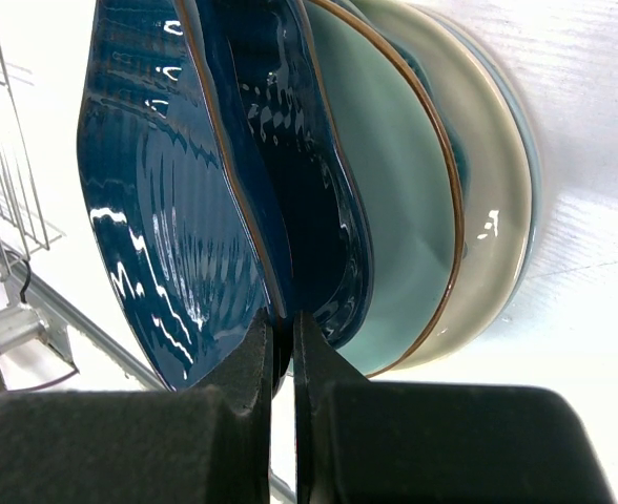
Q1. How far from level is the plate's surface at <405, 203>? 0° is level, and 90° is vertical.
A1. 7 degrees

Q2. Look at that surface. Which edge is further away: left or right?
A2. the left edge

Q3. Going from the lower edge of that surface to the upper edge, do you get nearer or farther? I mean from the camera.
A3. nearer

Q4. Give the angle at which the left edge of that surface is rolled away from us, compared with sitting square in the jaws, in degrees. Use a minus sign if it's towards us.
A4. 43

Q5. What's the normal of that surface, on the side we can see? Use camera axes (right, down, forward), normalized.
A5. (-0.64, 0.35, -0.69)

